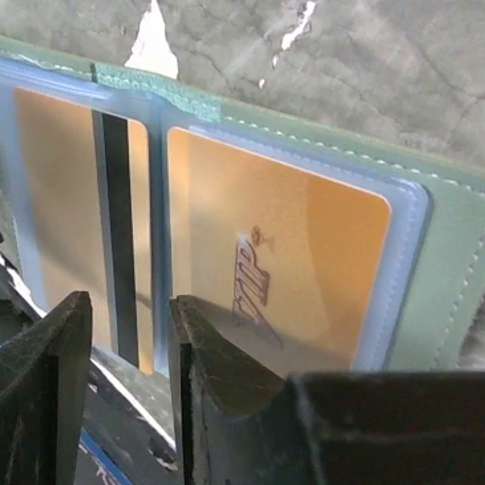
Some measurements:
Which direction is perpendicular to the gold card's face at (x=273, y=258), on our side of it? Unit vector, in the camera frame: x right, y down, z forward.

(-0.54, 0.39, -0.75)

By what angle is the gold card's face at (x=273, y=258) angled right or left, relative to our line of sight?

33 degrees left

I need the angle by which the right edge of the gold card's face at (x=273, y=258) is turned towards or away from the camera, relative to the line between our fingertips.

42 degrees towards

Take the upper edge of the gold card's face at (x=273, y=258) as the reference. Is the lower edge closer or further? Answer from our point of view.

further

